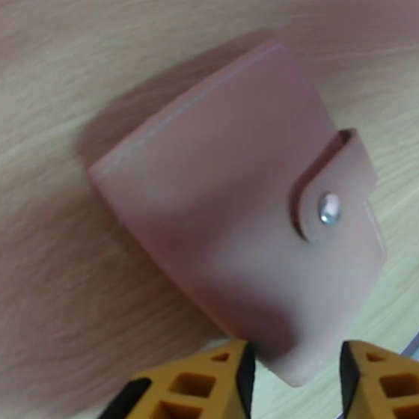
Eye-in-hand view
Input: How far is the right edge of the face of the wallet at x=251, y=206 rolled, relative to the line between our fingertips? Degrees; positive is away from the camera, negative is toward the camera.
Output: 37
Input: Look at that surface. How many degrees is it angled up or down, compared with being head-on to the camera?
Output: 8 deg down.
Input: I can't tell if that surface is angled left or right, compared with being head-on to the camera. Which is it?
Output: Right.
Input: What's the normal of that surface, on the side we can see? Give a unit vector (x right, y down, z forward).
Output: x=0.38, y=0.13, z=-0.91
